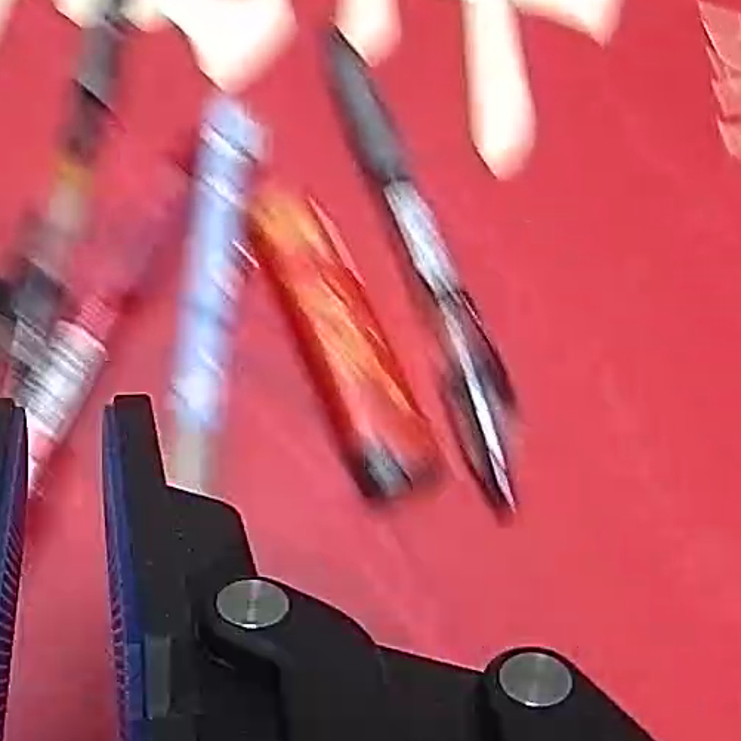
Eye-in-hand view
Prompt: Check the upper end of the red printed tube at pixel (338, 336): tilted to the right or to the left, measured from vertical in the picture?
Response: left

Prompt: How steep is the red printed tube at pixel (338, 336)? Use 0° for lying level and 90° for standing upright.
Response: 0°

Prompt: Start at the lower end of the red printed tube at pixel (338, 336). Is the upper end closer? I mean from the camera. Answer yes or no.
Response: no

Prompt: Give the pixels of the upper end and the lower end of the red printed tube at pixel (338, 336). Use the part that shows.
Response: (267, 182) and (406, 492)

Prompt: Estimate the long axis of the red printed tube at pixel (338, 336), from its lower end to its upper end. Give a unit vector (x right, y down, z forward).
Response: [-0.40, -0.86, 0.32]

